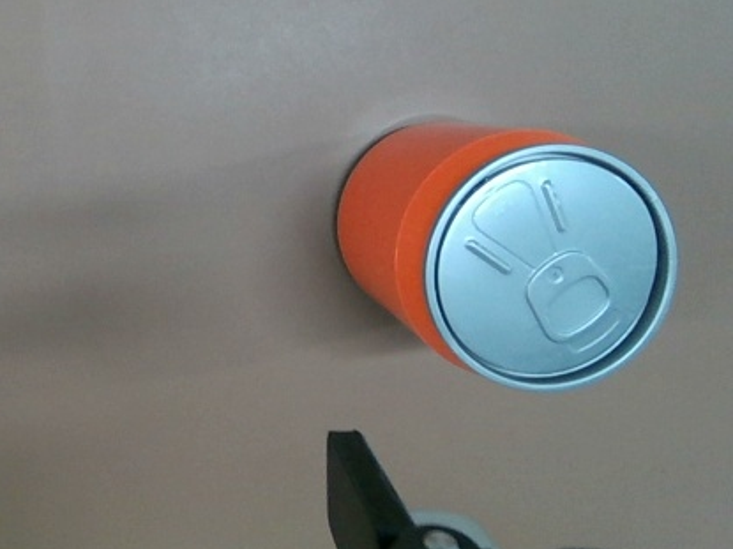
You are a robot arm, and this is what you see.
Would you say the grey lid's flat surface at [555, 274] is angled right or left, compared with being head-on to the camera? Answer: Right
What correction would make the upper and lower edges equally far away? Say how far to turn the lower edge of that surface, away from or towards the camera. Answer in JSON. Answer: {"turn": "towards", "degrees": 17}
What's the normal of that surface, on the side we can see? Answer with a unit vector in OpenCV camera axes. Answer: (0.26, 0.27, -0.93)
